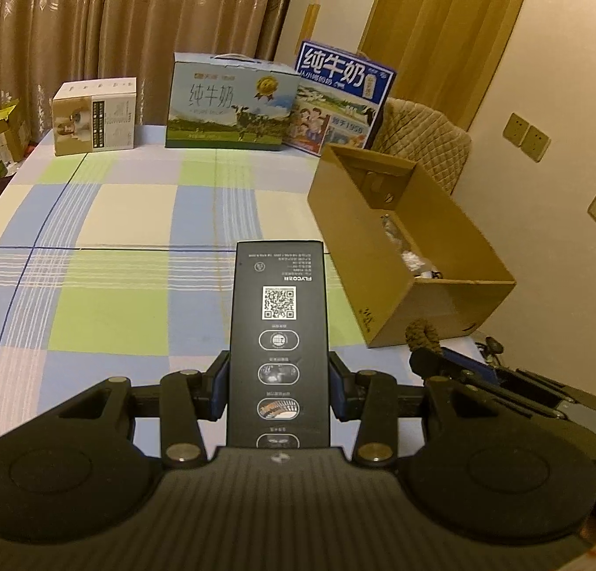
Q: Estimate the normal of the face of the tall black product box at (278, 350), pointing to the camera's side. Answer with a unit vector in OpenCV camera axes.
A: (0.05, -0.41, -0.91)
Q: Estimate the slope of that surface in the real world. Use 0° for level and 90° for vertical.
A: 23°
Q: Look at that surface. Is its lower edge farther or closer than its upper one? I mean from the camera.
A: Closer
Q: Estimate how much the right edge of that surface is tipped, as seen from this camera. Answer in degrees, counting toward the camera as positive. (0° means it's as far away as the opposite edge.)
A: 0
